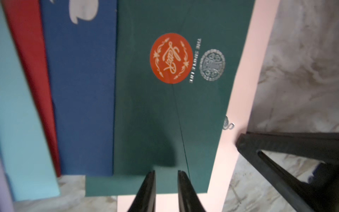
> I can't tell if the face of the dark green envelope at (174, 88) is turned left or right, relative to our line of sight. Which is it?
Right.
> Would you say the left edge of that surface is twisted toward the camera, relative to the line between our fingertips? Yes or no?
Yes.
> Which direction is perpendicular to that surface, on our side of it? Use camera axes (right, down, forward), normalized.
[0.21, 0.23, -0.95]
